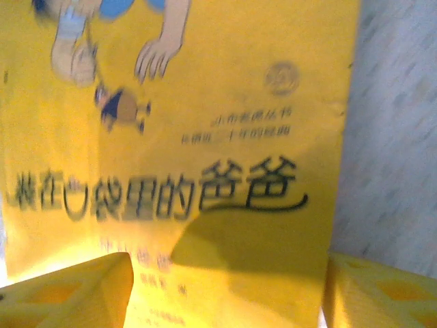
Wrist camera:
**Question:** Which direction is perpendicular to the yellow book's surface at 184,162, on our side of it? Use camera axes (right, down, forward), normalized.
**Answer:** (-0.34, 0.08, -0.94)

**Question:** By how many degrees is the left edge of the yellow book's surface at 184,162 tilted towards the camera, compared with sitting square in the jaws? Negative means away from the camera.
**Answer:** -19

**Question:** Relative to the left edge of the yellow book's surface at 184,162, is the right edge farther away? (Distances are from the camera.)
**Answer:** No

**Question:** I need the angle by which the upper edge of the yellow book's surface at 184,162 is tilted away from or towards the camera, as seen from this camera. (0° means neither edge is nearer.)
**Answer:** Towards by 5 deg

